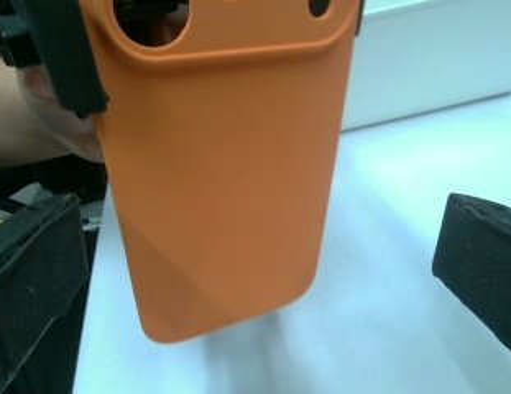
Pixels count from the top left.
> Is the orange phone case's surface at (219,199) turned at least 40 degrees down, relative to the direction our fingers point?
no
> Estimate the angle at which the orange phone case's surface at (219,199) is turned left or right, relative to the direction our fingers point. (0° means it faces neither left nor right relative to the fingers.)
21 degrees right
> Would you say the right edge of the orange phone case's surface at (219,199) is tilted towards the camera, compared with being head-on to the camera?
no
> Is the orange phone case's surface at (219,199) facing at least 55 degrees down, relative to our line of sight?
no
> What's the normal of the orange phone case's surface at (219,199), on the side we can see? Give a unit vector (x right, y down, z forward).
x=0.40, y=0.52, z=-0.75
